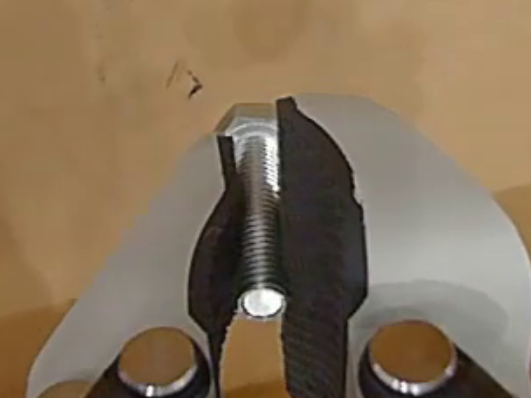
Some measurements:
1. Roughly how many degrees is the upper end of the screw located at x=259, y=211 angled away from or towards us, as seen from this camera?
Away by 4 degrees
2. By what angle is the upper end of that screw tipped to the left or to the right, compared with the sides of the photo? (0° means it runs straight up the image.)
Left by 4 degrees
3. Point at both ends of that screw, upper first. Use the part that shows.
x=252, y=104 and x=267, y=320
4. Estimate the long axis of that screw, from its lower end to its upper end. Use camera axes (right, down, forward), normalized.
[-0.07, -0.99, 0.08]
